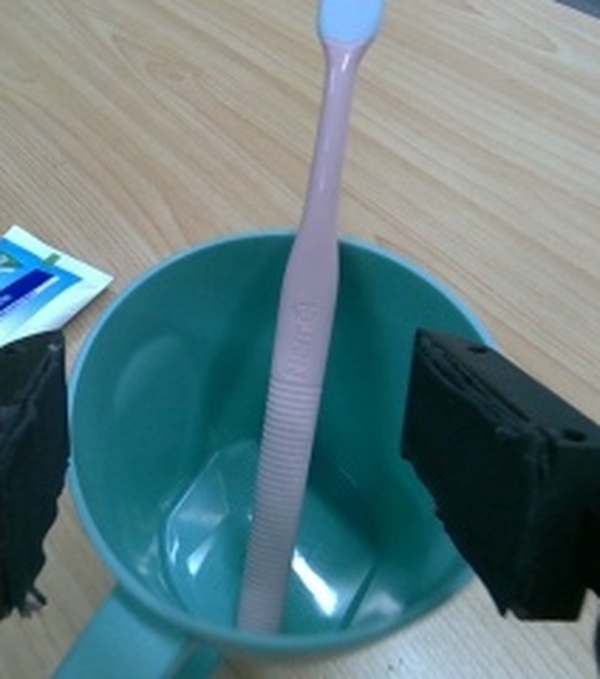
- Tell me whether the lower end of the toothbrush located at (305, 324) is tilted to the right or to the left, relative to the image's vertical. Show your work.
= Ends: lower (260, 633); upper (350, 0)
Result: To the left
